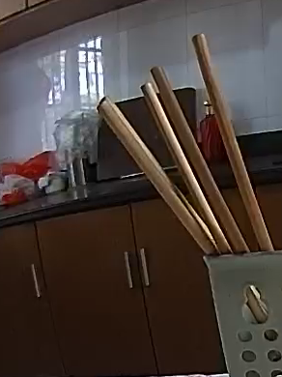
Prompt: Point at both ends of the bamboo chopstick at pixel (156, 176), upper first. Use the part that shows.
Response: (102, 98) and (213, 253)

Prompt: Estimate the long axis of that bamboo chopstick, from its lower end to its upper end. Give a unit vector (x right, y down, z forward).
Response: (-0.61, -0.78, -0.12)

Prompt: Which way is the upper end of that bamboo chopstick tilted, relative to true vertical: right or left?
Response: Left.

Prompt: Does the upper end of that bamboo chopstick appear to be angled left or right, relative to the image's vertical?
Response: Left.

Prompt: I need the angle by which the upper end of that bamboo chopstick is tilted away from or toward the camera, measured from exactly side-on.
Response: 7 degrees toward.

